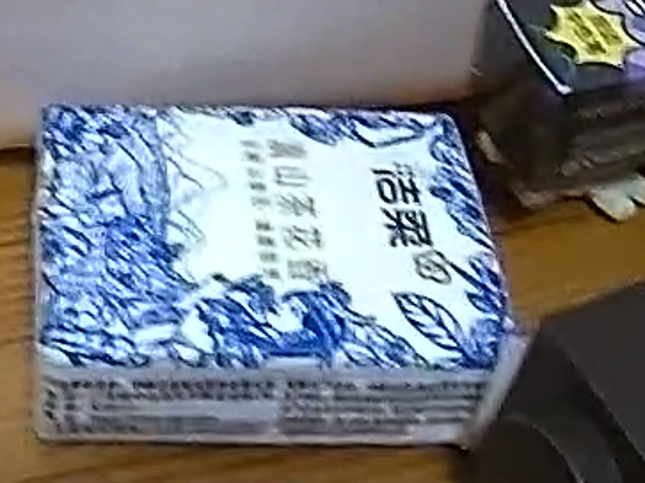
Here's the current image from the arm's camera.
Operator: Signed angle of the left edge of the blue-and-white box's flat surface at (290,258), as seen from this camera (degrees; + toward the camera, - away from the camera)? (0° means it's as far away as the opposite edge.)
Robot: 14
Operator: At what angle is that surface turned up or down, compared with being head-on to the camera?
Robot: 40 degrees up
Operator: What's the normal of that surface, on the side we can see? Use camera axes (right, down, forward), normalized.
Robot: [0.20, -0.64, -0.74]
